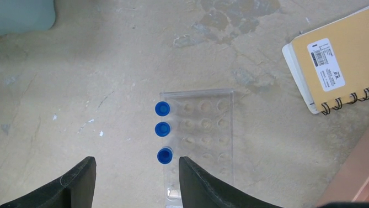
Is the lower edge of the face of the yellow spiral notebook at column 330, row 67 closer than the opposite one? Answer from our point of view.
yes
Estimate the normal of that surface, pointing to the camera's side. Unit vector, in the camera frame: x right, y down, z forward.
x=-0.06, y=-0.08, z=-0.99
